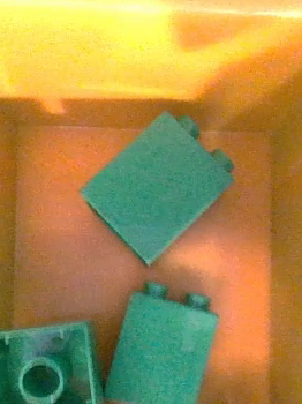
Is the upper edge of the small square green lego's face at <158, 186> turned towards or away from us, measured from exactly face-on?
Away from us
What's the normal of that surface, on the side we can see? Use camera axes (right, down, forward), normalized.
[0.03, -0.19, -0.98]
